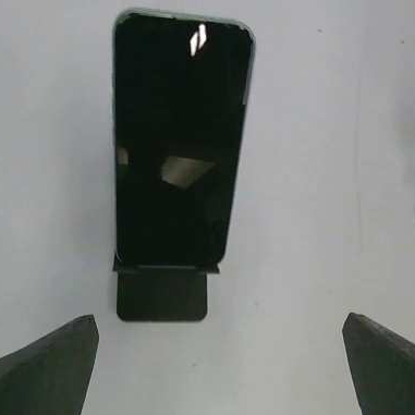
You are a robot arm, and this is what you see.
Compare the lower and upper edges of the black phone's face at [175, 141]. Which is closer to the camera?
upper

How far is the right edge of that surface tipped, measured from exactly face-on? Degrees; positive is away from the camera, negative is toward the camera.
1

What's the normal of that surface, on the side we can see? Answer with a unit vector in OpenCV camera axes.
[0.08, 0.45, -0.89]

